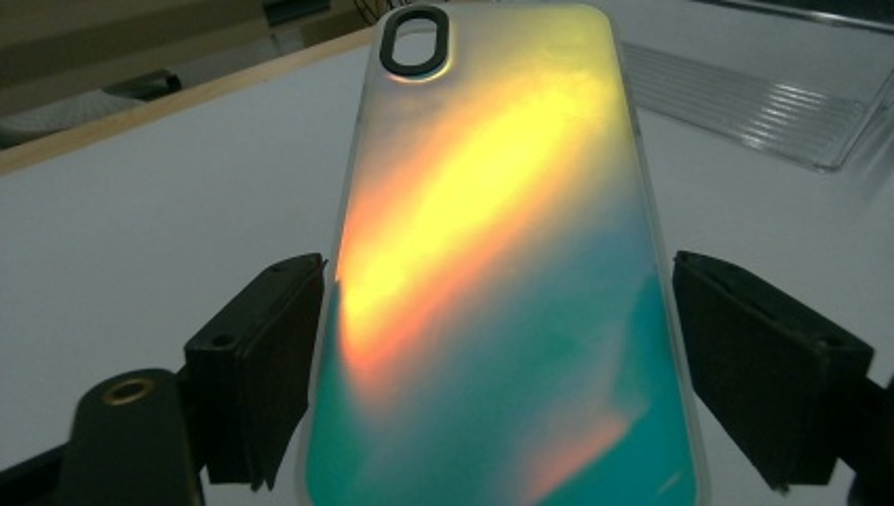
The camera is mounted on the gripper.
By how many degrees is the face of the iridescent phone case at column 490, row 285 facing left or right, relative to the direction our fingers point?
Left by 2 deg.
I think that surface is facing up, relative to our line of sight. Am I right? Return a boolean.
True
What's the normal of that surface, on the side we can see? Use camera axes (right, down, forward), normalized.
(-0.02, -0.46, -0.89)
